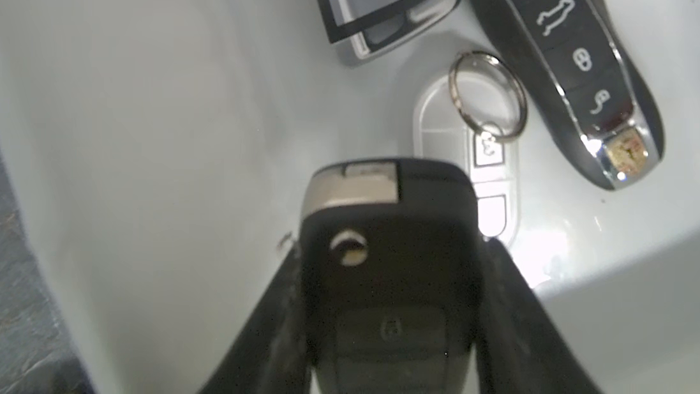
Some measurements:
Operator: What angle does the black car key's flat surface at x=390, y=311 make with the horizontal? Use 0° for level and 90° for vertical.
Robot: 17°.
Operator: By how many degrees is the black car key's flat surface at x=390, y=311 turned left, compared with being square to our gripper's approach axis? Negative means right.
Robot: -4
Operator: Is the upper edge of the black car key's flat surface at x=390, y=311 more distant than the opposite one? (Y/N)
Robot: N
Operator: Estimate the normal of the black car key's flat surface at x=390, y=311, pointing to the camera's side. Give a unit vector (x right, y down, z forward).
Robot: (-0.02, 0.68, -0.73)
